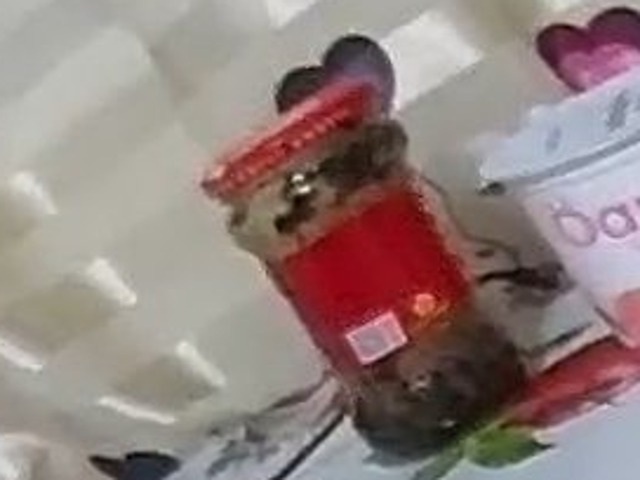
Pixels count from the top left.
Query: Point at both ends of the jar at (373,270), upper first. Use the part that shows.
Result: (281,110) and (467,431)
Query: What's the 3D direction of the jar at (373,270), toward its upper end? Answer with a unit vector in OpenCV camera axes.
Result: (-0.51, -0.84, -0.17)
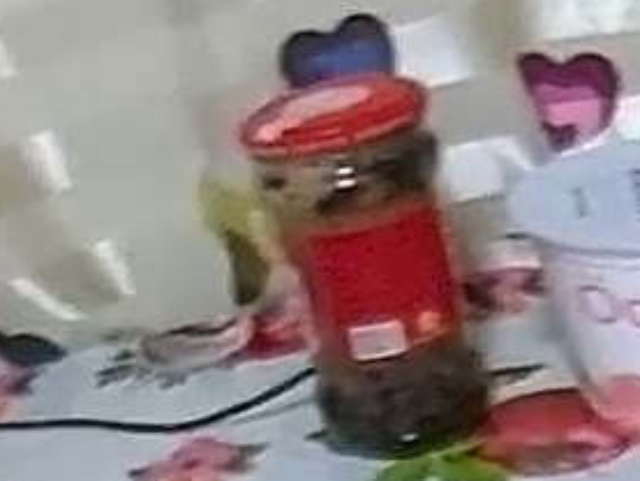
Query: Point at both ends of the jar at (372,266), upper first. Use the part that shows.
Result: (322,81) and (420,452)
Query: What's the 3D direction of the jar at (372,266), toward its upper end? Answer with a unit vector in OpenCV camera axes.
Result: (-0.25, -0.90, -0.35)
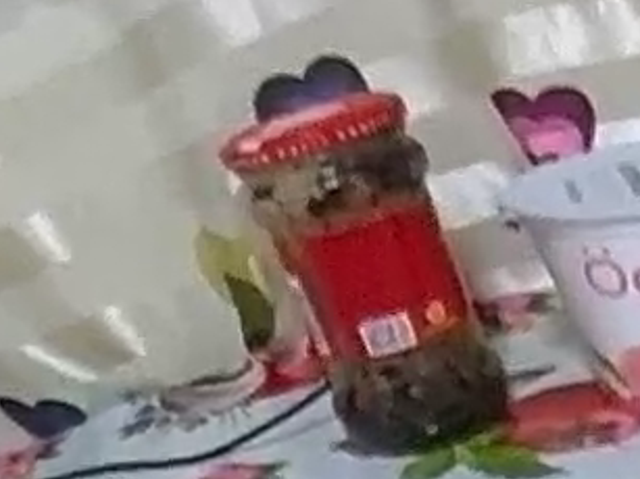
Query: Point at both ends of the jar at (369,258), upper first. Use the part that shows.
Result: (295,77) and (436,445)
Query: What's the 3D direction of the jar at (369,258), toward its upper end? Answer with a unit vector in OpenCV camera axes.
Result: (-0.32, -0.92, -0.23)
